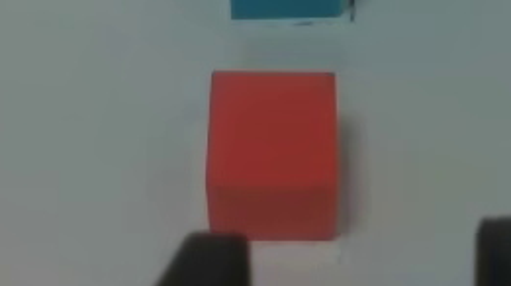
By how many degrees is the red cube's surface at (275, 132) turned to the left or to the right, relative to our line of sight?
1° to the right.
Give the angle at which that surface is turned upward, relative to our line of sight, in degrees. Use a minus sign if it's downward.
28
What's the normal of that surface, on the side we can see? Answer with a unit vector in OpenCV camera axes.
x=0.01, y=-0.46, z=-0.89
